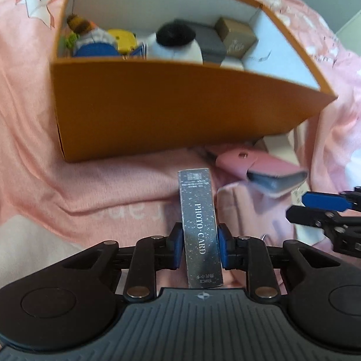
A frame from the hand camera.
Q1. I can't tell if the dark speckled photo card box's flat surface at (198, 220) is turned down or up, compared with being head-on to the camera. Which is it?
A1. up

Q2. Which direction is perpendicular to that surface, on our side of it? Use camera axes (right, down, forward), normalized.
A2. (-0.05, -0.44, -0.90)

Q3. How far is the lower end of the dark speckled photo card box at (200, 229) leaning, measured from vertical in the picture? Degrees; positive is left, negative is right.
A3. -7

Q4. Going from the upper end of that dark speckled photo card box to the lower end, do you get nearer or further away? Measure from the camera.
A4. nearer

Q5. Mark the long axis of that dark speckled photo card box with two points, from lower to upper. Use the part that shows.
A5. (207, 288) and (193, 169)

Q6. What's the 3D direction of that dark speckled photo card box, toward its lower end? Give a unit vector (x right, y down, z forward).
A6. (0.08, 0.90, -0.44)

